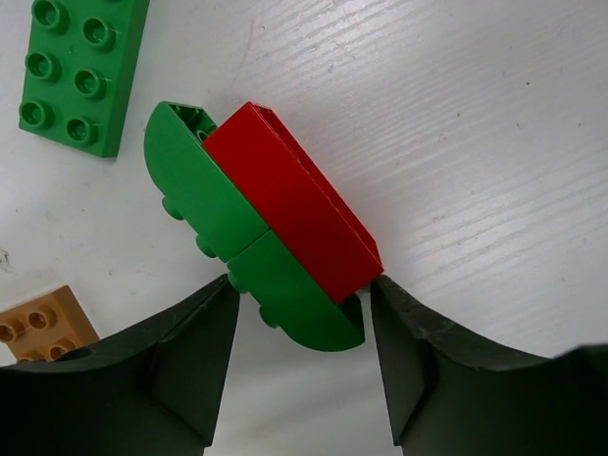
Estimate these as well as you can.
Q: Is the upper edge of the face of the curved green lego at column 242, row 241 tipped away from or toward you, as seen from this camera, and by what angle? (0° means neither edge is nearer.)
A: Toward by 17 degrees
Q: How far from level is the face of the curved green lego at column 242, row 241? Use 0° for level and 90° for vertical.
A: 3 degrees
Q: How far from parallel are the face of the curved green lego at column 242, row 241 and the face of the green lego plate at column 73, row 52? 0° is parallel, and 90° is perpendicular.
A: 5 degrees
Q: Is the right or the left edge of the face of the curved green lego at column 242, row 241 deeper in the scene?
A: Left
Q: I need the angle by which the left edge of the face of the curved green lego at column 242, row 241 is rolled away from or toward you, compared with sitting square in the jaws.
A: Away by 6 degrees
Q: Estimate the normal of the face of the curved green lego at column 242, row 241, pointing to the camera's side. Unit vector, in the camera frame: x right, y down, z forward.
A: (-0.14, 0.25, -0.96)
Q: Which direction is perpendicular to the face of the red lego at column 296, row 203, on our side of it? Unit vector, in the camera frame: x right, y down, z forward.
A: (-0.08, 0.18, -0.98)
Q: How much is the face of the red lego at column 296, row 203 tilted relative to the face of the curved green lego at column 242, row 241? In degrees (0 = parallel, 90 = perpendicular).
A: 5 degrees
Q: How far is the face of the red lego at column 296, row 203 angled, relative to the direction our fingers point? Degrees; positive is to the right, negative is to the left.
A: -3
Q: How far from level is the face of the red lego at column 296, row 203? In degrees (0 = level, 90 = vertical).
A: 3 degrees
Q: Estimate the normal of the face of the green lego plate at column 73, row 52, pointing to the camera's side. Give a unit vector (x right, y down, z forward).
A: (-0.06, 0.23, -0.97)
